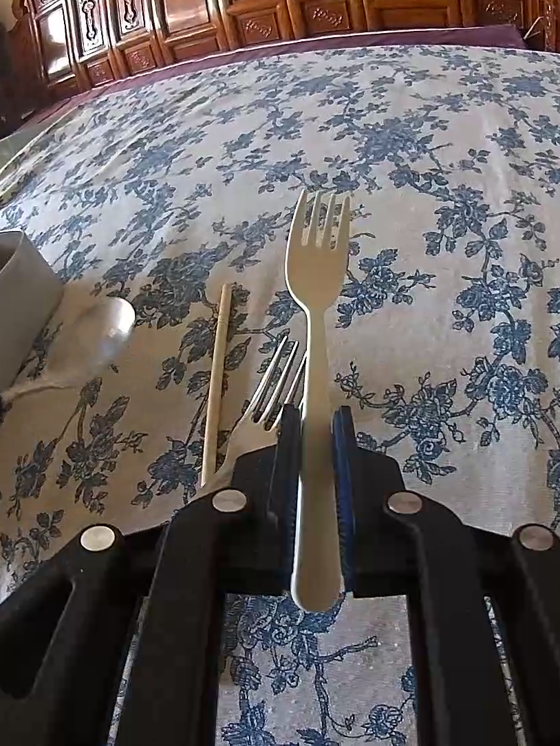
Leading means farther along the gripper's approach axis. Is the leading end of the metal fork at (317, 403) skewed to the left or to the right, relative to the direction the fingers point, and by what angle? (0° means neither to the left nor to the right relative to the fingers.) 0 degrees.
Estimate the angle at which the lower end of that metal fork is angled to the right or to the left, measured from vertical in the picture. 0 degrees.
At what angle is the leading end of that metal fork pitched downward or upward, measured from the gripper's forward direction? 35 degrees up.
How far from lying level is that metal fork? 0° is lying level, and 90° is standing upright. 1 degree.
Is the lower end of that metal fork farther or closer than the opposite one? Closer.
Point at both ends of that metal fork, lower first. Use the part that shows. (319, 611) and (315, 192)
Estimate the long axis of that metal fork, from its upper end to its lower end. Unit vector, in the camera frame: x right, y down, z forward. x=-0.05, y=0.84, z=-0.54
